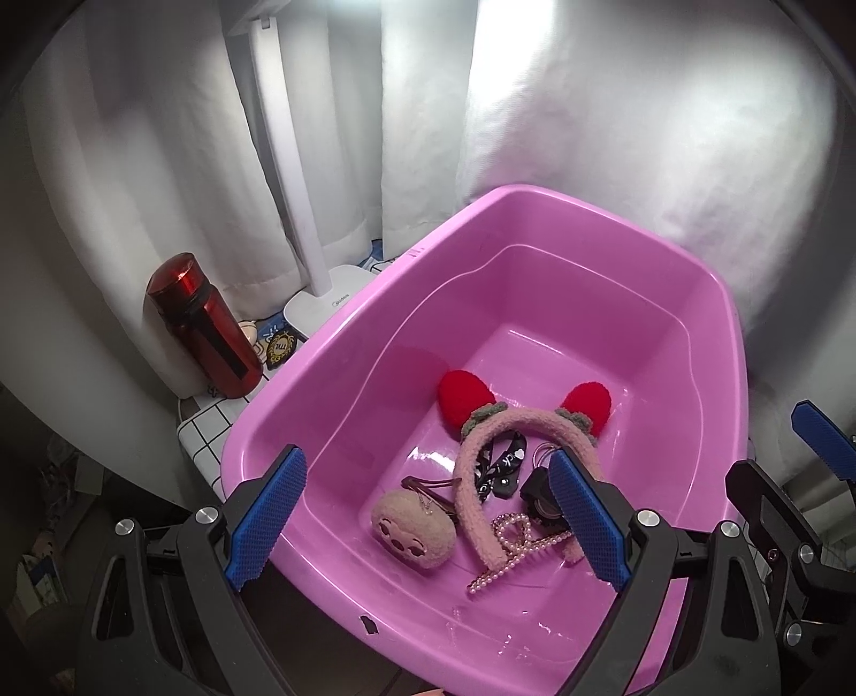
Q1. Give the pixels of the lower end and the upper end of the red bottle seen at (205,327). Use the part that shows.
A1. (250,391) and (166,260)

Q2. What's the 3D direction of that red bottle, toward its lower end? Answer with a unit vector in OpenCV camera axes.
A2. x=0.10, y=0.69, z=0.72

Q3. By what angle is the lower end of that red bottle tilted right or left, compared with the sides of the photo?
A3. Right by 33°.

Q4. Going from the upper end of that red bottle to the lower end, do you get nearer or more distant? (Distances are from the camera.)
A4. More distant.

